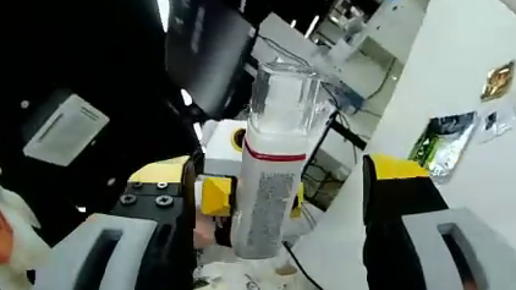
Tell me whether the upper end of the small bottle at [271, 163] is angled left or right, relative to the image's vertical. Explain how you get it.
Ends: upper [291, 64]; lower [250, 259]
Result: Right.
